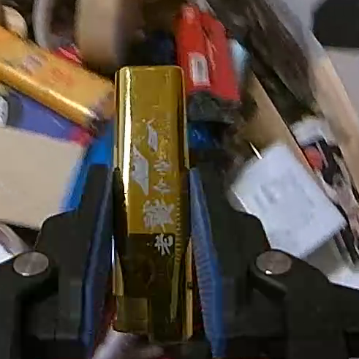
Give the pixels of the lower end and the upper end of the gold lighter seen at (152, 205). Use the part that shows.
(154, 343) and (150, 66)

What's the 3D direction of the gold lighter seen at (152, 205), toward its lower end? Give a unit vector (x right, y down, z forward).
x=0.03, y=0.99, z=-0.11

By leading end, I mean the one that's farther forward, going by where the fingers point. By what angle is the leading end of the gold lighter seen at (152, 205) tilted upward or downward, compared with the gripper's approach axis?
upward by 54°

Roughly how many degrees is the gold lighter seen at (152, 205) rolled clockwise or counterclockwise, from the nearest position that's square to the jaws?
counterclockwise by 1°

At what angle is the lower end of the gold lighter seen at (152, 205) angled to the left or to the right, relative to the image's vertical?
to the right by 1°

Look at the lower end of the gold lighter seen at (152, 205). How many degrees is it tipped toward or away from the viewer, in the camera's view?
toward the viewer by 3°

